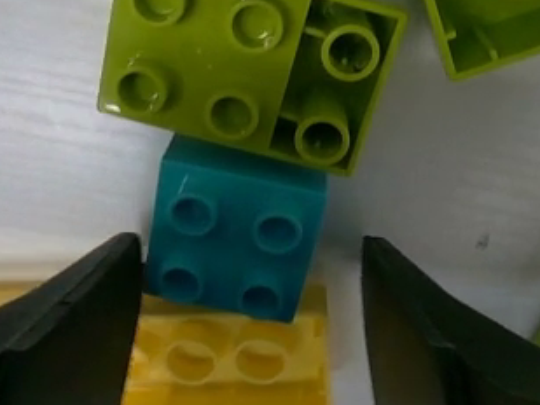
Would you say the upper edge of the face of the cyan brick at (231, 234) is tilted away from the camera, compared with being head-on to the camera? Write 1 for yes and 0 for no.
0

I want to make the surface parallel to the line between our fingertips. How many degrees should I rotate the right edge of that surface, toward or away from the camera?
turn it away from the camera by 2°

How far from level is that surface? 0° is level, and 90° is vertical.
2°

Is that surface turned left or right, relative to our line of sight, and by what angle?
left by 7°

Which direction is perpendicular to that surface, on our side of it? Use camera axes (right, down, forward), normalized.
(-0.05, 0.47, -0.88)

